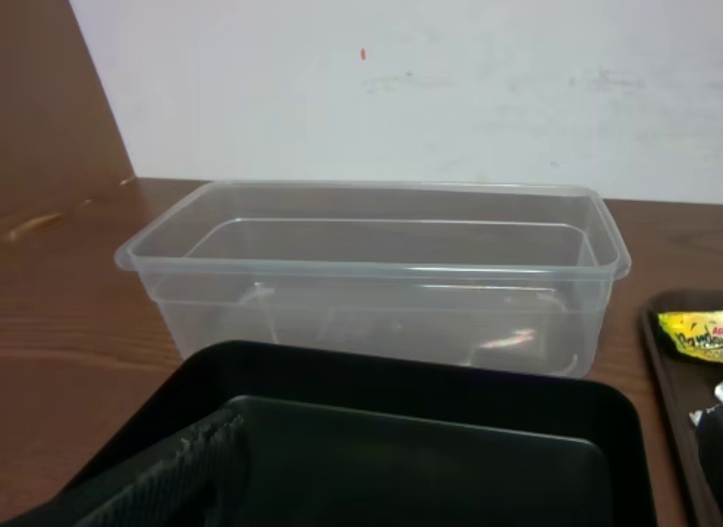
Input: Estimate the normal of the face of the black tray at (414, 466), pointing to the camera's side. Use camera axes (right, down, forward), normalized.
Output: x=-0.11, y=-0.85, z=-0.51
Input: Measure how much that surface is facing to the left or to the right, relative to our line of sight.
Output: left by 5°
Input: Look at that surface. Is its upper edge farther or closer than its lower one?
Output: farther
